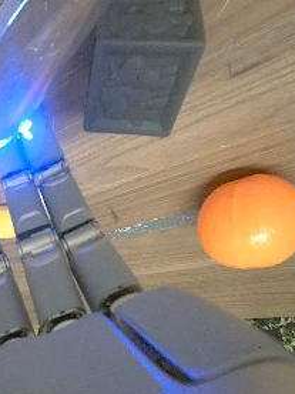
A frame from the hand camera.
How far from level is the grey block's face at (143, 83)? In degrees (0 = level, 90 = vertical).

2°

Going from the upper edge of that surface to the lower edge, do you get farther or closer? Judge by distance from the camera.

farther

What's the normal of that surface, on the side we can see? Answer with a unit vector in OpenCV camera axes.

(0.00, 0.75, -0.66)

